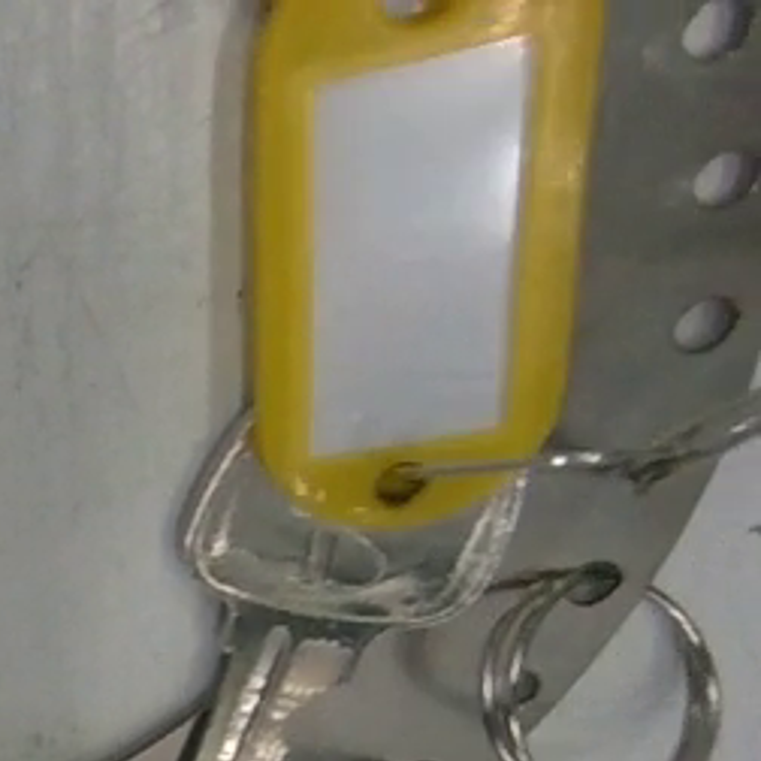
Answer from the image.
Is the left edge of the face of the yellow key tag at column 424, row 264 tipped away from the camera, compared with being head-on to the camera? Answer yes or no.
No

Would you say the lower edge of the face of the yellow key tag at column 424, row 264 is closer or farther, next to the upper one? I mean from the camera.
Farther

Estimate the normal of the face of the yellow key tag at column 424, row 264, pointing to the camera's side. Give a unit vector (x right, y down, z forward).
[0.36, 0.25, -0.90]

